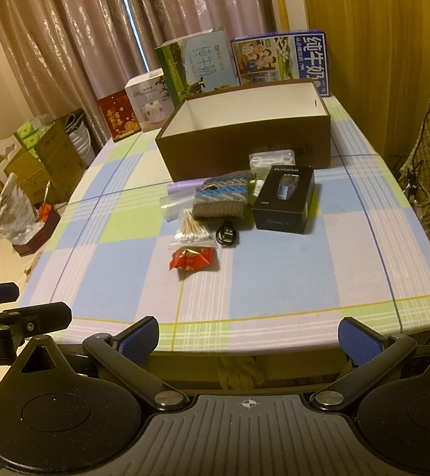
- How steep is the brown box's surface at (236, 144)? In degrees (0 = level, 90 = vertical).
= 89°
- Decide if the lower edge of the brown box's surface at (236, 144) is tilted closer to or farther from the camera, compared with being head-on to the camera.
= farther
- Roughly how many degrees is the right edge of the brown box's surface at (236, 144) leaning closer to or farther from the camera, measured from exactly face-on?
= closer by 7°
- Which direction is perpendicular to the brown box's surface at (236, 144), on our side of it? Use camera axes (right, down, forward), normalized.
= x=-0.14, y=0.76, z=-0.63
